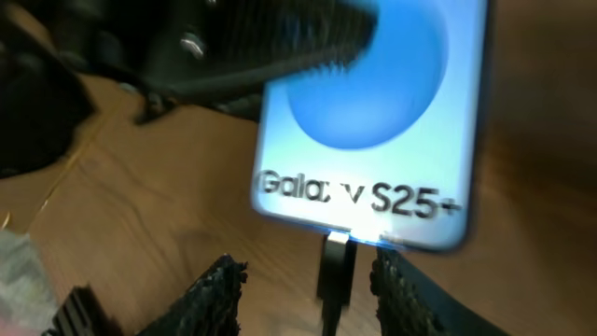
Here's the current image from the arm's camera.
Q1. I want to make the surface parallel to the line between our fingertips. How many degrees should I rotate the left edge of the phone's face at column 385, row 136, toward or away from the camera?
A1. Turn it 29° toward the camera

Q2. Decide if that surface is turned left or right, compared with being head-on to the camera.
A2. Left

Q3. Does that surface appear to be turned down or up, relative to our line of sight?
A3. Up

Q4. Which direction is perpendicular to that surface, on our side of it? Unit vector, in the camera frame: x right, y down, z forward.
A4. x=-0.48, y=-0.13, z=-0.87

